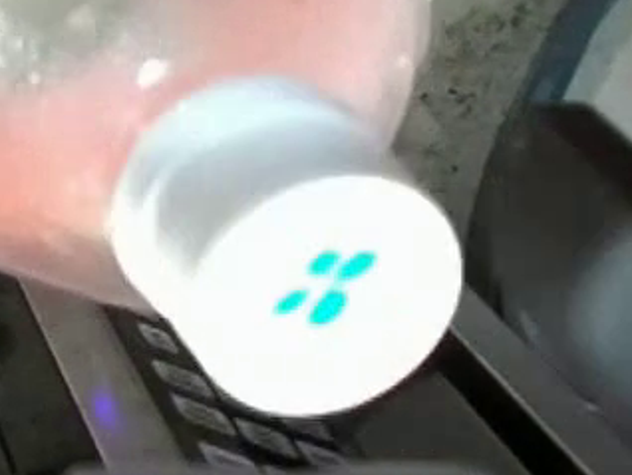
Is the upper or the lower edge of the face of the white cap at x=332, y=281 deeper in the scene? lower
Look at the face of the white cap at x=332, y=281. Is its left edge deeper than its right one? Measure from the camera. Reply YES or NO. NO
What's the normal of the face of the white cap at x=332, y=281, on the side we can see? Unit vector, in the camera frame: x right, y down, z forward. [0.43, 0.54, -0.72]
